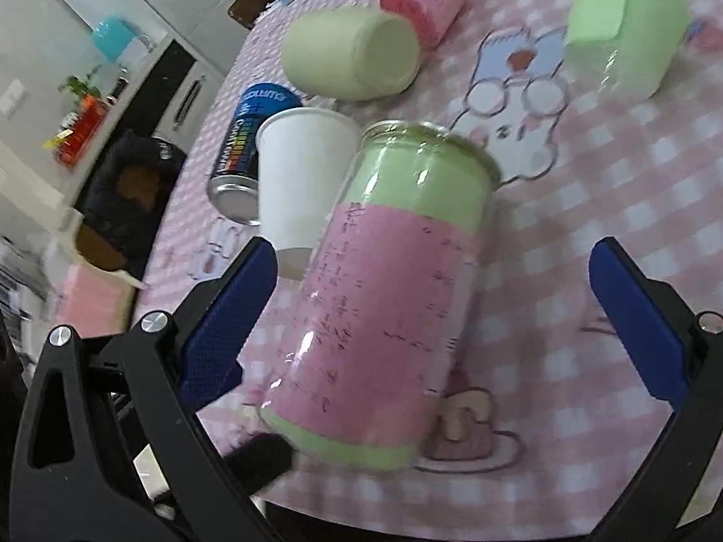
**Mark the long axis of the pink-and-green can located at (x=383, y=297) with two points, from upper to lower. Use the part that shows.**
(x=434, y=125) and (x=334, y=464)

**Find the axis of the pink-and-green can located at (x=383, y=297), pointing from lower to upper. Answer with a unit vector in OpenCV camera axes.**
[0.30, -0.94, 0.15]

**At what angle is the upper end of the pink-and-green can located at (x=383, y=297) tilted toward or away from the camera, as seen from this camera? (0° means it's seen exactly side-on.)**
7° away.

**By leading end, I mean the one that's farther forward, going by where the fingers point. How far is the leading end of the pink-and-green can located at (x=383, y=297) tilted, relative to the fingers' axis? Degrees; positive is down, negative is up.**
-43

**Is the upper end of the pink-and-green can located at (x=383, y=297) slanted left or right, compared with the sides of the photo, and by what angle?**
16° right.

